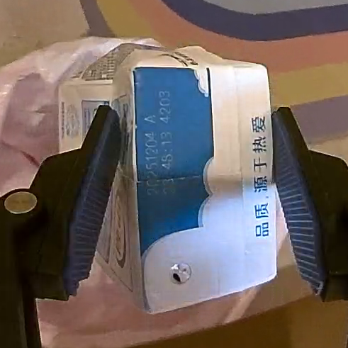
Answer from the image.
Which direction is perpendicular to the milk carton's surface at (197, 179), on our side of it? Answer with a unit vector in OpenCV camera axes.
[0.29, 0.14, -0.95]
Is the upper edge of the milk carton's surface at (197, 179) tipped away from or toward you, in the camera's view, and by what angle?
9° toward
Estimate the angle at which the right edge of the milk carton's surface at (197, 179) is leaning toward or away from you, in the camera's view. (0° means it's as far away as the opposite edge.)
20° away
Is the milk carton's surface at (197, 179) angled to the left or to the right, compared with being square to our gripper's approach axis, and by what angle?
21° right
